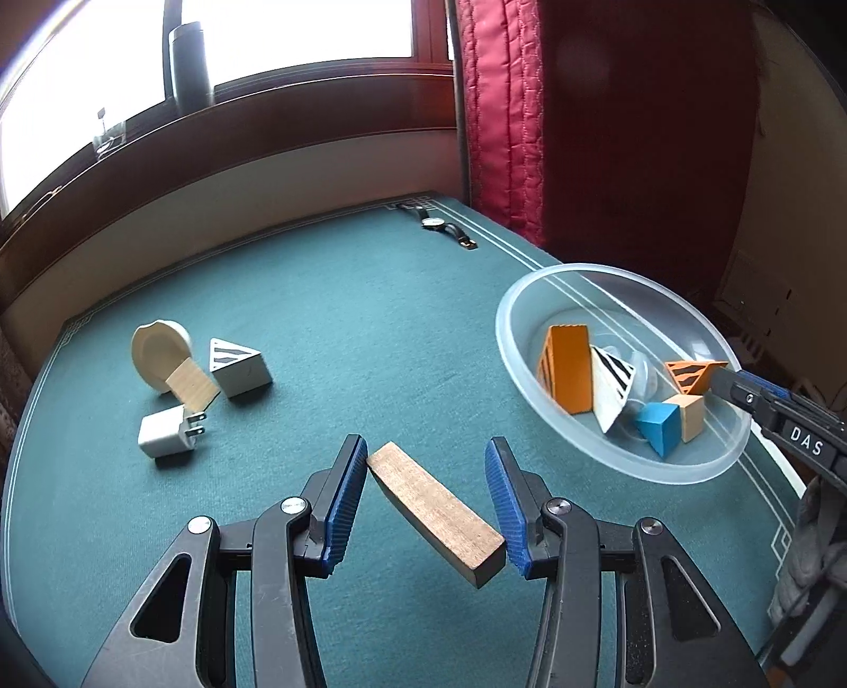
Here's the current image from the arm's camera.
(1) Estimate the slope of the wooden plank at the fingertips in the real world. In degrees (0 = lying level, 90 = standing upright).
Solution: 15°
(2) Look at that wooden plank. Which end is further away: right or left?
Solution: left
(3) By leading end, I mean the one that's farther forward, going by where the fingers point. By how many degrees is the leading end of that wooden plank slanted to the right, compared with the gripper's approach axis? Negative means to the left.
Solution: -37
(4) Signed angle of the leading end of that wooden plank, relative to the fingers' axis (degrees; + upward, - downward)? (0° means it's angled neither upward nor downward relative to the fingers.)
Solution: 10
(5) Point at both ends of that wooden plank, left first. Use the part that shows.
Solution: (375,451) and (500,570)
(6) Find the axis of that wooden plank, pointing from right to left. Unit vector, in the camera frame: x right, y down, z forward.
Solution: x=-0.61, y=-0.31, z=0.73
